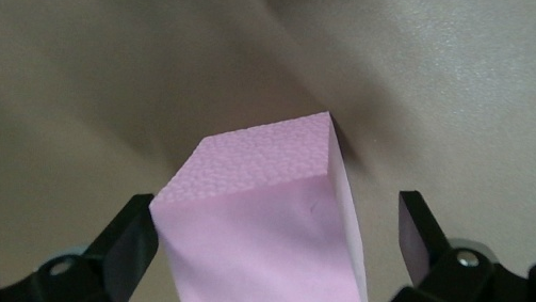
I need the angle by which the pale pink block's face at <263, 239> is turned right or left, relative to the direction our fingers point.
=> 6° left.
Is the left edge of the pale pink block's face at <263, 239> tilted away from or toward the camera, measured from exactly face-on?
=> Away.
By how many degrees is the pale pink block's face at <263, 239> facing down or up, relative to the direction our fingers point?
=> 3° down.
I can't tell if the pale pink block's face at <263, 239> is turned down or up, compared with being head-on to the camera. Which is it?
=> Down.
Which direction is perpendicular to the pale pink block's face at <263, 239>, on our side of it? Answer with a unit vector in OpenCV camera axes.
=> x=-0.17, y=0.39, z=-0.90
